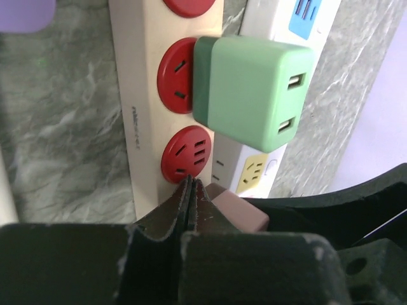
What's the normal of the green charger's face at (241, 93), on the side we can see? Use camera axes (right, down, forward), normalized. x=-0.70, y=0.33, z=-0.64
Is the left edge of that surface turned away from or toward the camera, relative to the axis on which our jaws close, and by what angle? away from the camera by 44 deg
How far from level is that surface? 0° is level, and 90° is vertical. 87 deg
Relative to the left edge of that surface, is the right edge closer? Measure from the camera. yep
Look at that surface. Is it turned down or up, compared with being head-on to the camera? down
